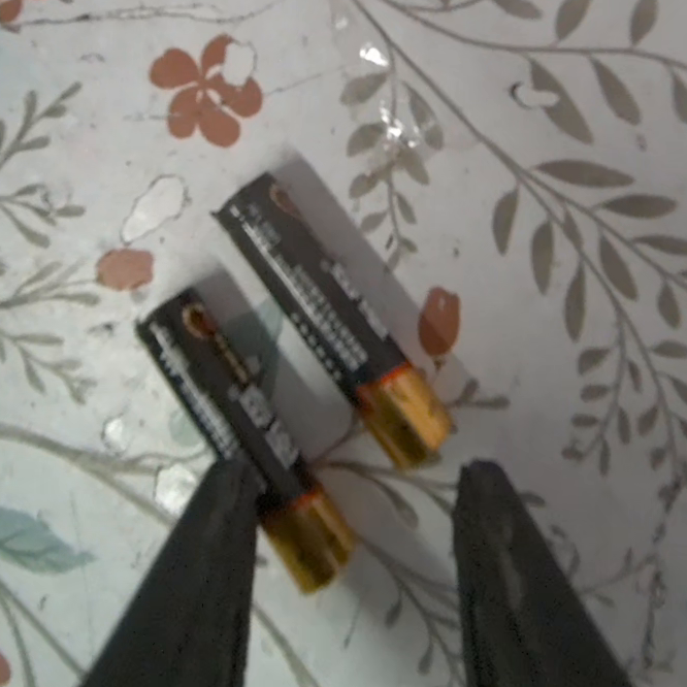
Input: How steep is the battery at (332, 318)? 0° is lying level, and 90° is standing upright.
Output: 3 degrees
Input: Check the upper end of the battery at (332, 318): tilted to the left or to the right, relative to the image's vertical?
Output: to the left
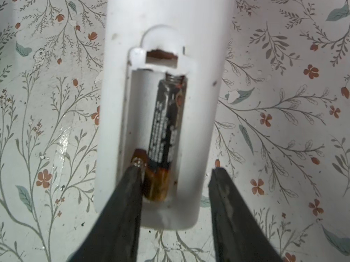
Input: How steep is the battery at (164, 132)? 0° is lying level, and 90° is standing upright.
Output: 28 degrees
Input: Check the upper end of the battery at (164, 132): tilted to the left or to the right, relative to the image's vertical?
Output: to the right
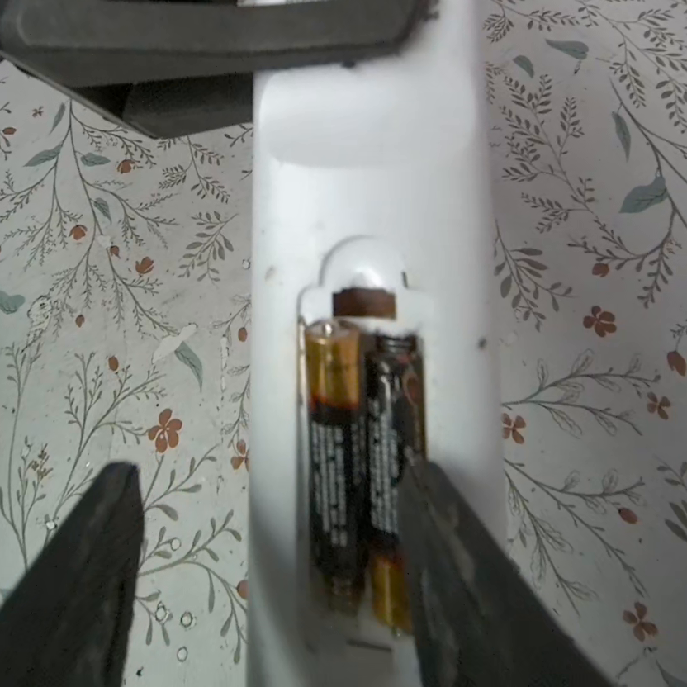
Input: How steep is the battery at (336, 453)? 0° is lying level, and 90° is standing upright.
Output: 30 degrees
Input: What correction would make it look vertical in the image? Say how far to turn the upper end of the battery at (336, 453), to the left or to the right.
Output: turn it to the right by 1 degree
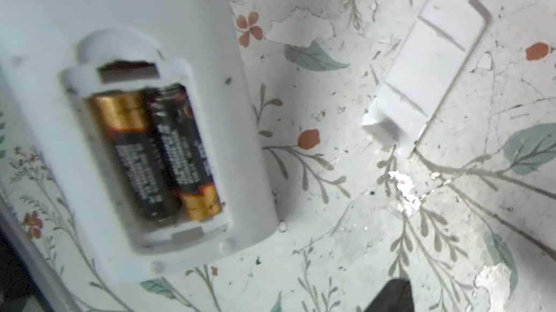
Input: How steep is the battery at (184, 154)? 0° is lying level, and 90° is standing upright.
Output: 22 degrees
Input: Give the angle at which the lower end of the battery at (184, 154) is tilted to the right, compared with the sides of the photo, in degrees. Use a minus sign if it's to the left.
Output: 19
